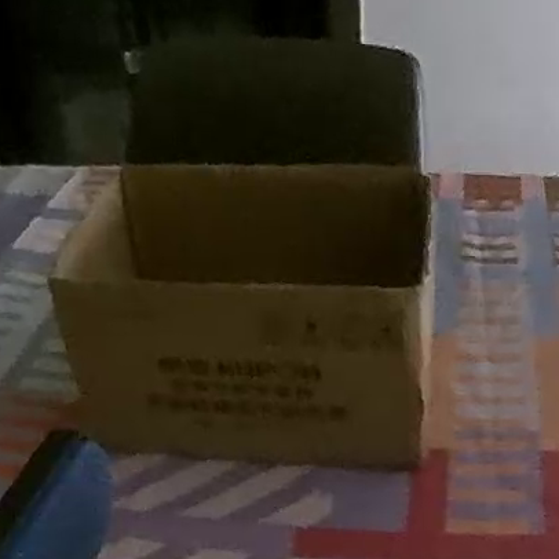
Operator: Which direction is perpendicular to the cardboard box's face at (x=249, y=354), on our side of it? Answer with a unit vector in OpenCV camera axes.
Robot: [-0.18, 0.58, -0.79]
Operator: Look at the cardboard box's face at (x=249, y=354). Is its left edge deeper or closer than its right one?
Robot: deeper
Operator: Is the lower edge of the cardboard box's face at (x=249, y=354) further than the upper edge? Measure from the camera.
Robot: yes
